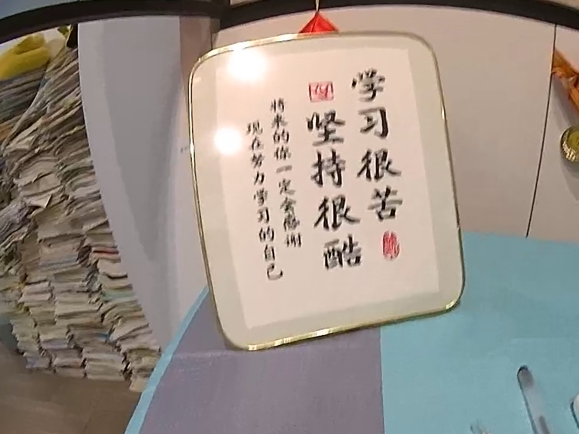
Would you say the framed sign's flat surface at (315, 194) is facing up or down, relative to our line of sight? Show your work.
Normal (right, down, forward): x=-0.01, y=-0.09, z=-1.00
Result: up
